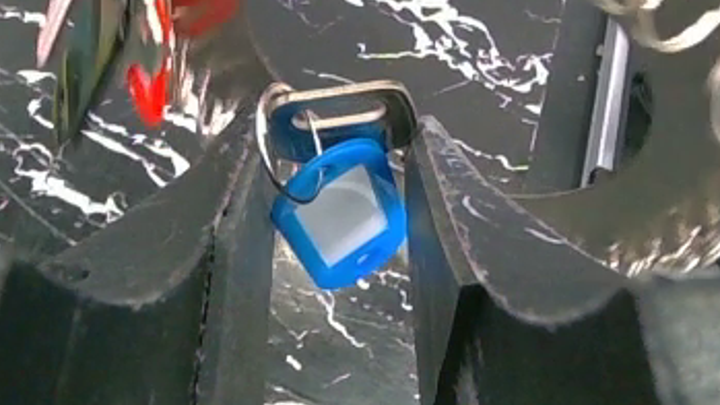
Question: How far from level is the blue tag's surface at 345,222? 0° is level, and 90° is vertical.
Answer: 47 degrees

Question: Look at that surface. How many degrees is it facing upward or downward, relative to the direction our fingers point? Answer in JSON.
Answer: {"direction": "up", "degrees": 40}

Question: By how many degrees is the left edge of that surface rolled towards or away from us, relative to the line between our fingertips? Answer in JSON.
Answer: {"direction": "towards", "degrees": 14}

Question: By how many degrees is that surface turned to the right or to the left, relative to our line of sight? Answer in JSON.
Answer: {"direction": "right", "degrees": 15}

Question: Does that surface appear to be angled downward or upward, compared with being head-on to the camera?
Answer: Down

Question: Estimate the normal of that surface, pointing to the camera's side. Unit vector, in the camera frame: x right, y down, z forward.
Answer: x=0.25, y=0.36, z=-0.90

